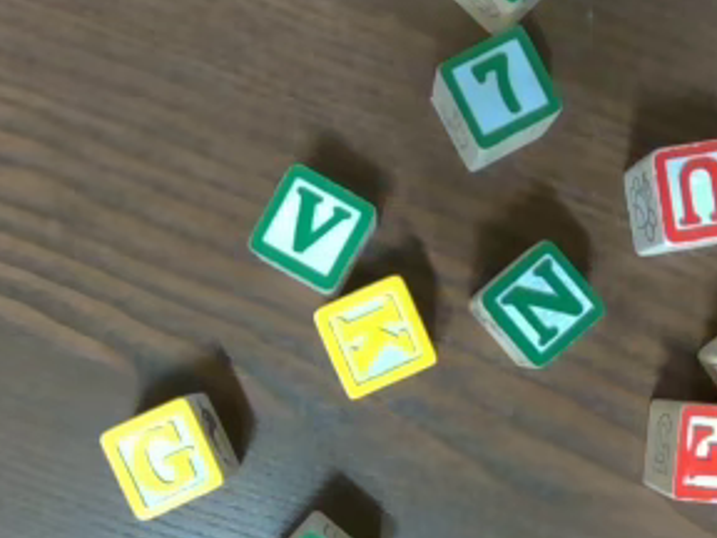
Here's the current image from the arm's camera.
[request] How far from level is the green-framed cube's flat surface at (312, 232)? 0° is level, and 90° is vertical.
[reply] 1 degree
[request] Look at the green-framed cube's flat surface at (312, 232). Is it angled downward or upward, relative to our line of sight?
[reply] up
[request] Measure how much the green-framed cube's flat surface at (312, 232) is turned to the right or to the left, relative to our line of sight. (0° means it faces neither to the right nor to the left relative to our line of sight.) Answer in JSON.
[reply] {"direction": "left", "degrees": 5}
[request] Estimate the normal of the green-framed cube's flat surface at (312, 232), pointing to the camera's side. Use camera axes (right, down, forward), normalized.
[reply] x=-0.03, y=-0.10, z=-0.99
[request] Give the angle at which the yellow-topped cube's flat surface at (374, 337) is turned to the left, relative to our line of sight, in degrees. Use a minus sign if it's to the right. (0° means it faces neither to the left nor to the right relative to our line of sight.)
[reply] 1
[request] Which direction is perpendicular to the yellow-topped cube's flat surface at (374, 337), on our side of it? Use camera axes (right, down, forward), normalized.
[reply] x=-0.04, y=-0.08, z=-1.00
